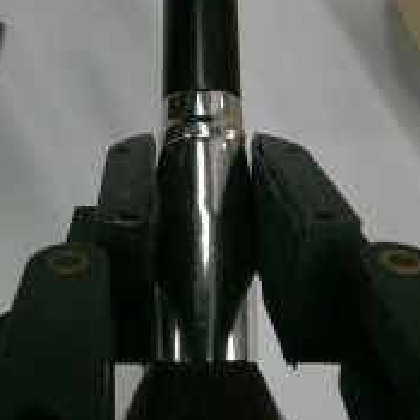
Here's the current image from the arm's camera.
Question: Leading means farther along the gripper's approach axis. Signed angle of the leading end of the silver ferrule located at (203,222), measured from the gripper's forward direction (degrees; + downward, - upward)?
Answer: -58

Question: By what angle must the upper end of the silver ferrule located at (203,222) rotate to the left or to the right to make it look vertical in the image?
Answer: 0 degrees

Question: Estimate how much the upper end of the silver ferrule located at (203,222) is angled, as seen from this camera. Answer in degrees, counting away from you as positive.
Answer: 6

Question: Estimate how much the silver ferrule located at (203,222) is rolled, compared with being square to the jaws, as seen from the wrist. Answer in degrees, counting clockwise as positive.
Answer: 1

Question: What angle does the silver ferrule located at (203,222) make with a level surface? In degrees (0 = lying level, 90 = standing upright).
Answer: 6 degrees

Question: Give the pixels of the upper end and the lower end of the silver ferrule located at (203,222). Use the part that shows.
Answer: (203,92) and (203,362)

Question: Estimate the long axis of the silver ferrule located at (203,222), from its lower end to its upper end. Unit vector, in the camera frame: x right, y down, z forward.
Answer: x=0.00, y=-0.99, z=0.13

